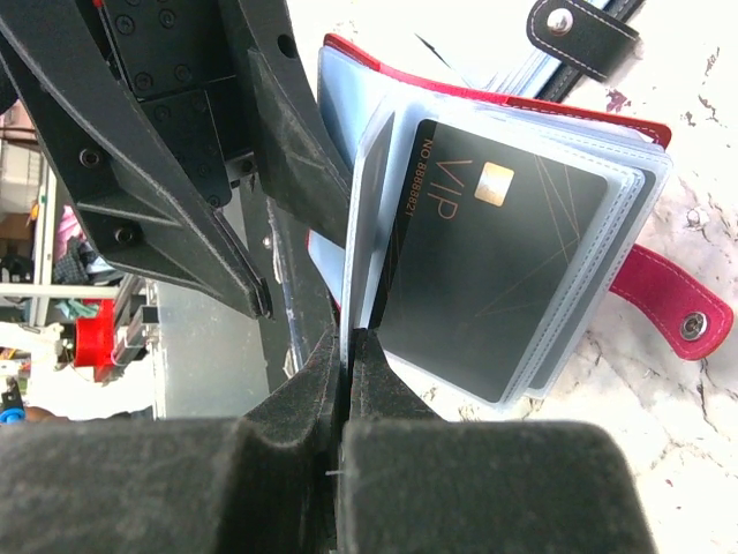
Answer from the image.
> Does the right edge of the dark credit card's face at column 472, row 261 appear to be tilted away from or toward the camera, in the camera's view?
Toward.
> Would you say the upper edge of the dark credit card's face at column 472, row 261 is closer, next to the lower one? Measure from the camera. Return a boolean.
True
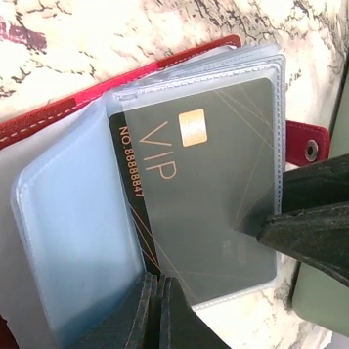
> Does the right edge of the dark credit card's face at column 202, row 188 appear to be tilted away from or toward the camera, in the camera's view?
Away.
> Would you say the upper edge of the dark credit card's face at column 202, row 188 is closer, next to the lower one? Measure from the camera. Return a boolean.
True
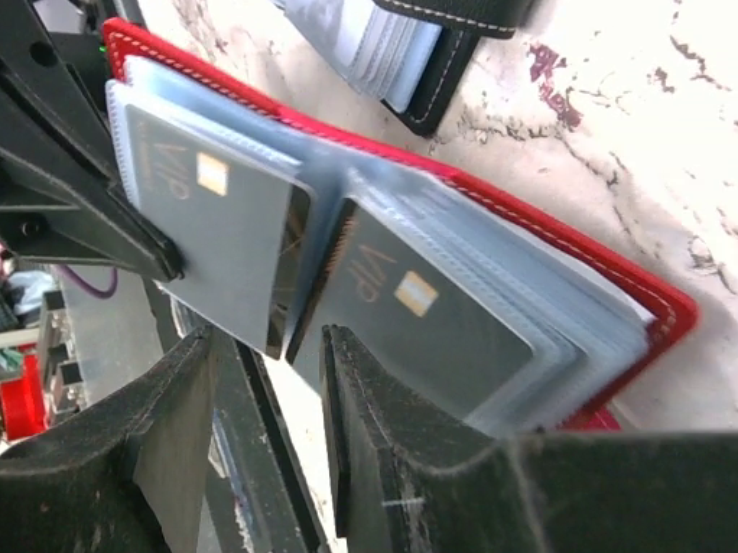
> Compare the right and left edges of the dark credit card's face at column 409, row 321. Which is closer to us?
Right.
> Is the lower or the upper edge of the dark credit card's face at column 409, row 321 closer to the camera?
Upper.
